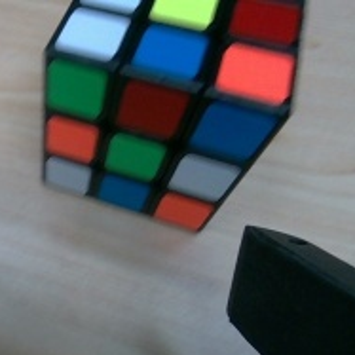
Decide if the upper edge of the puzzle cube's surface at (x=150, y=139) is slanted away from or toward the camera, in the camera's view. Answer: Toward.
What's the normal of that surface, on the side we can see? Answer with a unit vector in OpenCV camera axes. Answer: [-0.20, 0.75, -0.64]
